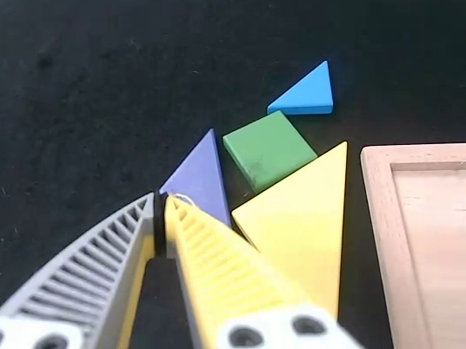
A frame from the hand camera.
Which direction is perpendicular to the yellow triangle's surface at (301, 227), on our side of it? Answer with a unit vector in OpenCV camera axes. [-0.04, -0.46, -0.89]
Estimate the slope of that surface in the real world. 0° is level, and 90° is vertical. 1 degree
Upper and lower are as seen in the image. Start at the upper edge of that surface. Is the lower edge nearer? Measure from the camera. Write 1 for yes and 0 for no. 1
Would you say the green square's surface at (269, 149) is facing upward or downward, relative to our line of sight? up
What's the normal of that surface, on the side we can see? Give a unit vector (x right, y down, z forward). [-0.04, -0.45, -0.89]
